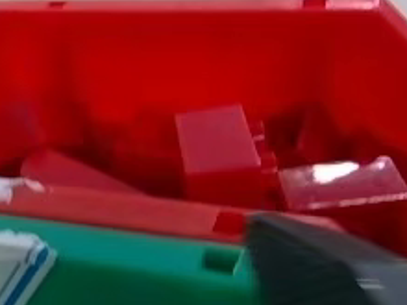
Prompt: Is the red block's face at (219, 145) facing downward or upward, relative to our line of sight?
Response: up

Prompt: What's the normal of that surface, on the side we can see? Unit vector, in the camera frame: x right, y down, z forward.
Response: x=-0.11, y=-0.85, z=-0.52

